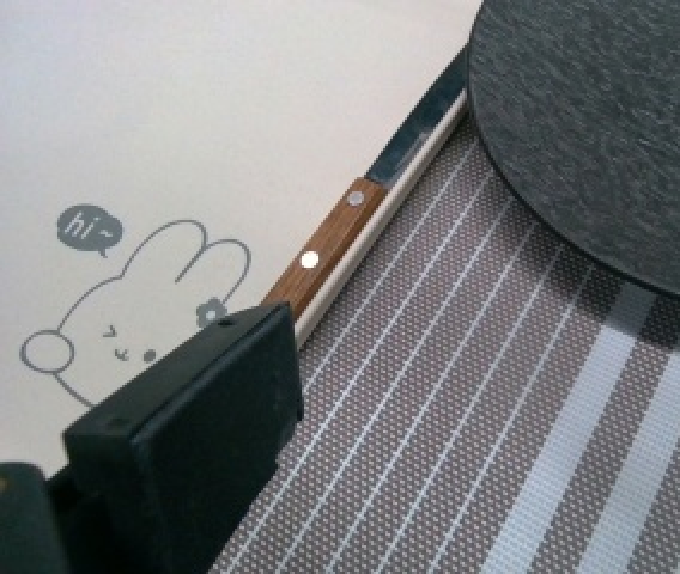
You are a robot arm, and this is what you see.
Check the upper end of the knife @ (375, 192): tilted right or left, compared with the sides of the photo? Right
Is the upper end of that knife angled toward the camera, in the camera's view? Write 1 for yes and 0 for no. 0
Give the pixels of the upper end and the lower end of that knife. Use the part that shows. (474, 58) and (277, 327)
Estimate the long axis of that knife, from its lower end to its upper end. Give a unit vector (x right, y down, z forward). (0.54, -0.81, 0.21)
